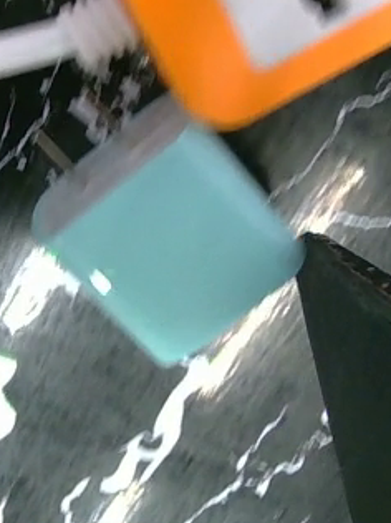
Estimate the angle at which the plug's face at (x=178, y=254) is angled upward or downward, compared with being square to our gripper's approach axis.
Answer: 32° up
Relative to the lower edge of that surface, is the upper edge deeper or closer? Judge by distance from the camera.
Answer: closer
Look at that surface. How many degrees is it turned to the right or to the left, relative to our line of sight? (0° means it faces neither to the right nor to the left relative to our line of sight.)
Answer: 11° right
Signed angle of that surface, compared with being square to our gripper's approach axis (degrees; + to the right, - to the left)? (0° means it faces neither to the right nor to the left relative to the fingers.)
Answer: 9
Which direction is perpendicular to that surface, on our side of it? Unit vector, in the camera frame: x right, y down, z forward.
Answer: (0.20, 0.44, -0.88)
